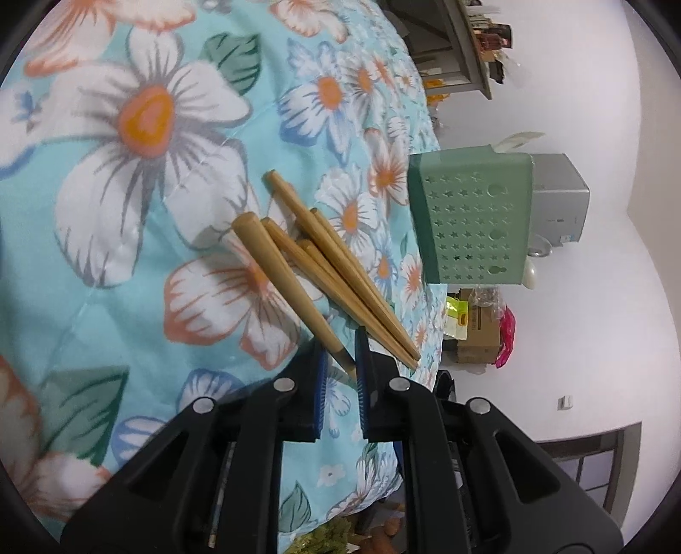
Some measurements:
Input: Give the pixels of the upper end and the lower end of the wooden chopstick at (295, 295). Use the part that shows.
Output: (239, 215) and (355, 373)
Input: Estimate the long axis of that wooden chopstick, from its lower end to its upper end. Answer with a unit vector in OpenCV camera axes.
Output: (-0.31, -0.64, -0.70)
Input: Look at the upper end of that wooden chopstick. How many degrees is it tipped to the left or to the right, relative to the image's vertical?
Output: left by 36°
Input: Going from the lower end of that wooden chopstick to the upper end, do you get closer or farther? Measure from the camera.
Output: closer
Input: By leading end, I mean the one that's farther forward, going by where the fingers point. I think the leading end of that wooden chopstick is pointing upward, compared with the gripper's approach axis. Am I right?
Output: no
